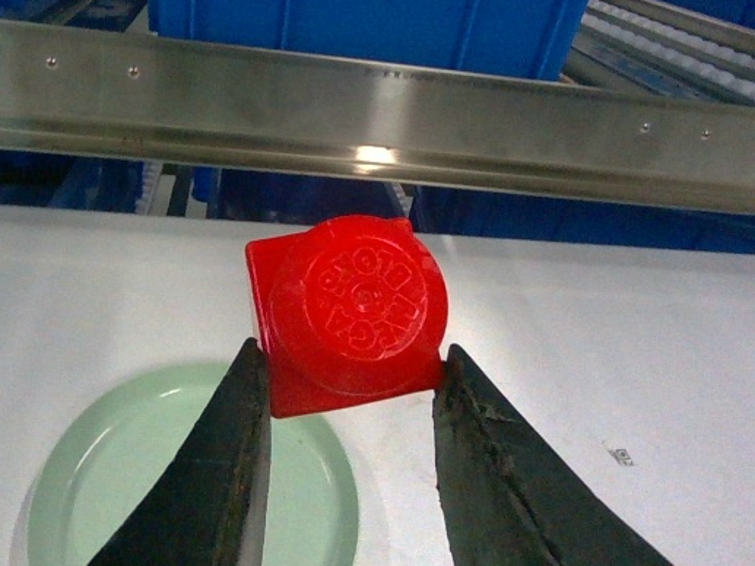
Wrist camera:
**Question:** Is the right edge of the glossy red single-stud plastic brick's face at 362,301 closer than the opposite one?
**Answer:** nope

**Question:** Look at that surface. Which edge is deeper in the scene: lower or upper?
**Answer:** upper

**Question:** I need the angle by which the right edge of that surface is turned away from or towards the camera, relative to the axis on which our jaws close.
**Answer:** away by 9°

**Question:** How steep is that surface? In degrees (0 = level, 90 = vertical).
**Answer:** 22°

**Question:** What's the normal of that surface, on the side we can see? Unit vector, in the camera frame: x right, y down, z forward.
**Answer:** (0.28, -0.38, -0.88)

